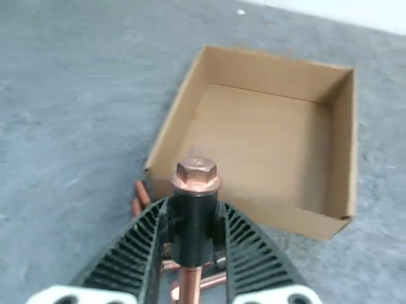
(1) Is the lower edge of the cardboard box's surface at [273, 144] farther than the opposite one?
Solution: No
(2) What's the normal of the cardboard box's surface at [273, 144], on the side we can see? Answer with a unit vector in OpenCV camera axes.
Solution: [-0.04, -0.54, -0.84]
